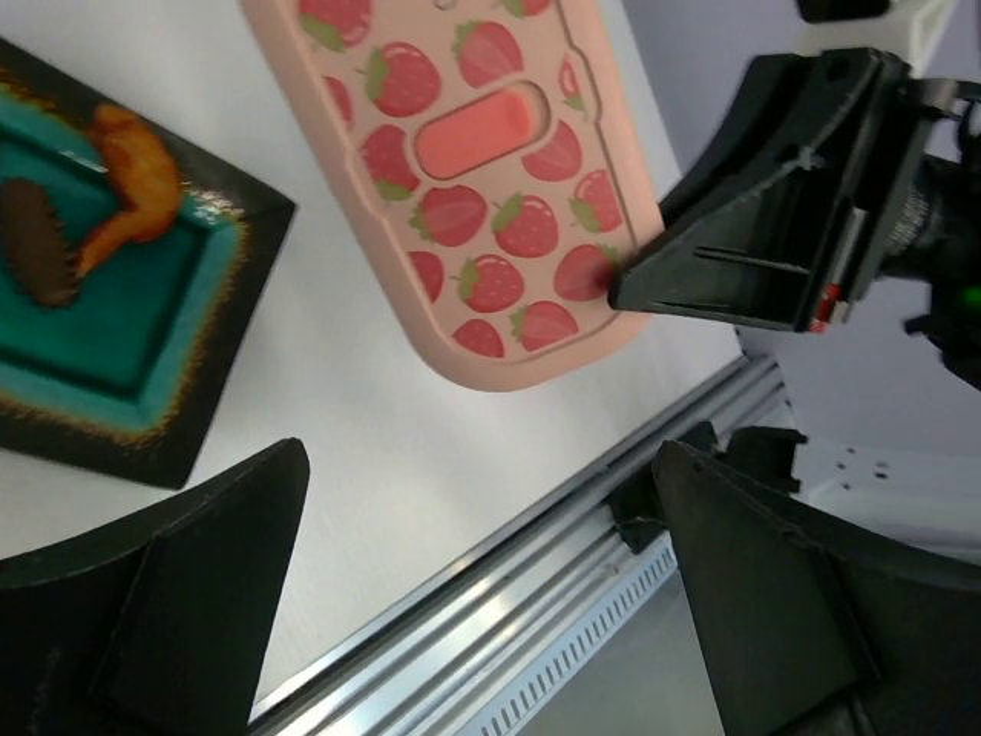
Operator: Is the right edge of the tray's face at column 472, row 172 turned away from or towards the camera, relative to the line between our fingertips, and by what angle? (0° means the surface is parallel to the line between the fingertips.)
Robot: 2 degrees away
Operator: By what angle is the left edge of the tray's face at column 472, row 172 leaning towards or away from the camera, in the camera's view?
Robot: 1 degree towards
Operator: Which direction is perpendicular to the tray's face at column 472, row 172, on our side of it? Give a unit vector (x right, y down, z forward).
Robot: (0.04, 0.40, -0.92)
